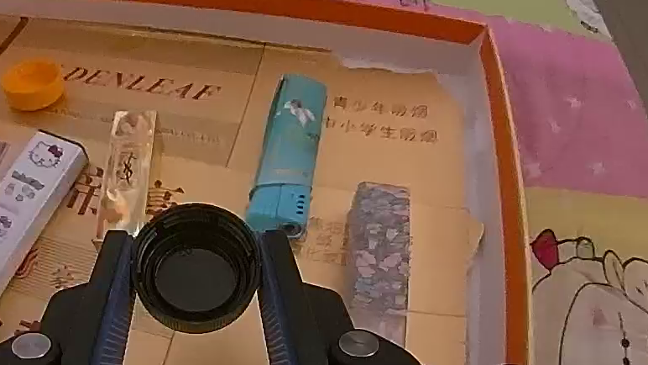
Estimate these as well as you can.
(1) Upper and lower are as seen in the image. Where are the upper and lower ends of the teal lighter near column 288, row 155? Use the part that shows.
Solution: column 303, row 75 and column 272, row 234
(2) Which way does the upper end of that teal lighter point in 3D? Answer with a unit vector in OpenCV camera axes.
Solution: x=0.10, y=-0.76, z=0.64
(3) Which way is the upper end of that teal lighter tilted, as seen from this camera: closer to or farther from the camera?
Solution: Farther from the camera.
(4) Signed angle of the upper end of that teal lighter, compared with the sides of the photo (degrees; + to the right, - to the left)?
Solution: 11
